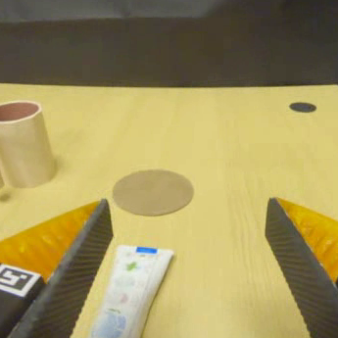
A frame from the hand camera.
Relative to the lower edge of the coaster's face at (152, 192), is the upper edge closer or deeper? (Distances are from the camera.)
Deeper

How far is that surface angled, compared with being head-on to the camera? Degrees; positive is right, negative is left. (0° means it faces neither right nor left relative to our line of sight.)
-7

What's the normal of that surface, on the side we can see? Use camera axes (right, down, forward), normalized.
(-0.05, -0.79, -0.61)

